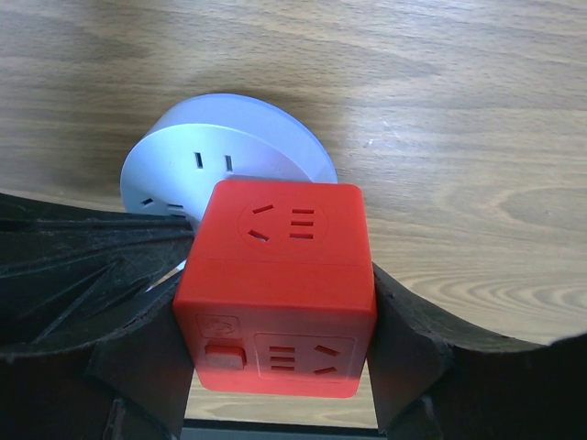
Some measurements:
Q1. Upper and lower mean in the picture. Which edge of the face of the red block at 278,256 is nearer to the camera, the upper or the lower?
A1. lower

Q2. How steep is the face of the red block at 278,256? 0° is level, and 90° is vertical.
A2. 81 degrees

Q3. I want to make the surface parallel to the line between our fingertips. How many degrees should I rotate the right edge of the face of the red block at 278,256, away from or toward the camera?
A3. turn it 1 degree toward the camera

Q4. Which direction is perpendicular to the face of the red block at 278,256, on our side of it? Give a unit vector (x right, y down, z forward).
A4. x=0.00, y=-0.73, z=-0.68

